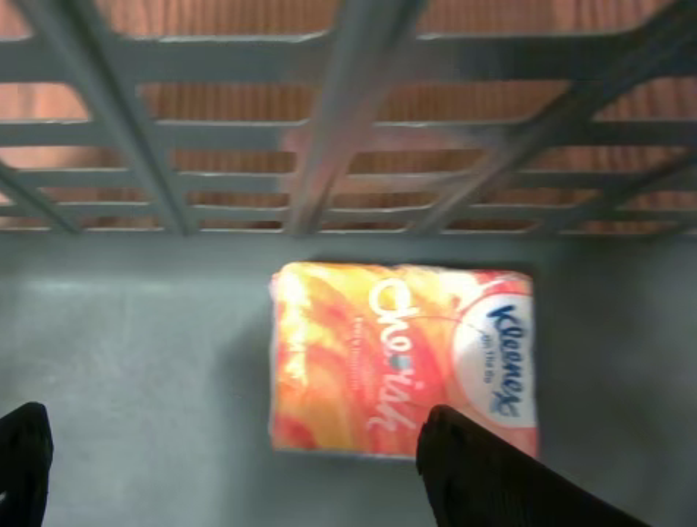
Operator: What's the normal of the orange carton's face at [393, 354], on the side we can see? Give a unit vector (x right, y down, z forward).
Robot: [0.19, -0.22, -0.96]
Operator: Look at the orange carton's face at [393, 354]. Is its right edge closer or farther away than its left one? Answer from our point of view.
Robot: Farther away.
